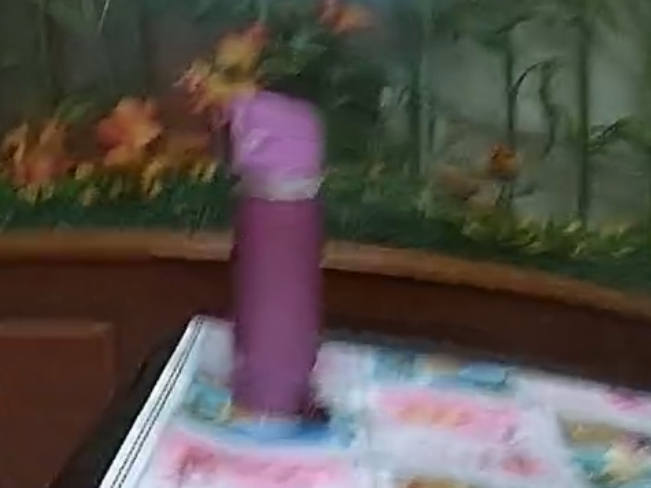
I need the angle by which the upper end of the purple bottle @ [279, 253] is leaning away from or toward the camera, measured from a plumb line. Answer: Toward by 3 deg.
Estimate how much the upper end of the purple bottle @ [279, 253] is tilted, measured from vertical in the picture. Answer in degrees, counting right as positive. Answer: 1
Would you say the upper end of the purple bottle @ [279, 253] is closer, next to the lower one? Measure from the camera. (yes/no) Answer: Yes.
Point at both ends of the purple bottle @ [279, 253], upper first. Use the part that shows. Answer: [277, 93] and [274, 415]
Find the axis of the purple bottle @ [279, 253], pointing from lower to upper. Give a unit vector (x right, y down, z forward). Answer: [0.07, -0.98, -0.18]
